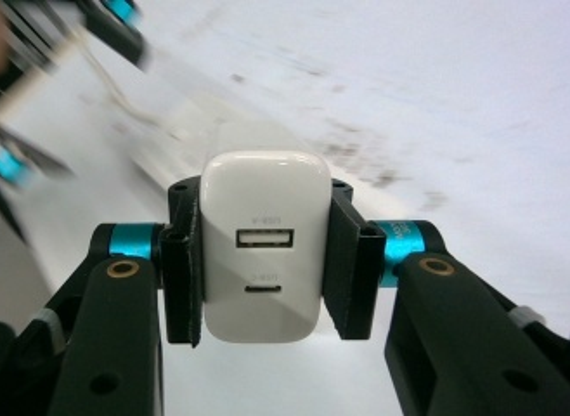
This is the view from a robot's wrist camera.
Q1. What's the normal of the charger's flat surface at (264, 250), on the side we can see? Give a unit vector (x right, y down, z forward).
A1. [0.16, 0.29, -0.94]

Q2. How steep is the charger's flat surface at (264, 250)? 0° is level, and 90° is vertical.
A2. 52°

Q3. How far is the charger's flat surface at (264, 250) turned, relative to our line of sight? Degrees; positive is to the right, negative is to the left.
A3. 7

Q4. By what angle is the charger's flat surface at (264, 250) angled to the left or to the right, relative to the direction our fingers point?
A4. 1° left

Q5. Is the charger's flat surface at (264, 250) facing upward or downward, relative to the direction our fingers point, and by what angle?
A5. 1° up

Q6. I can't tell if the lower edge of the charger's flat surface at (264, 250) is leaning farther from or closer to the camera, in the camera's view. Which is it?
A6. farther

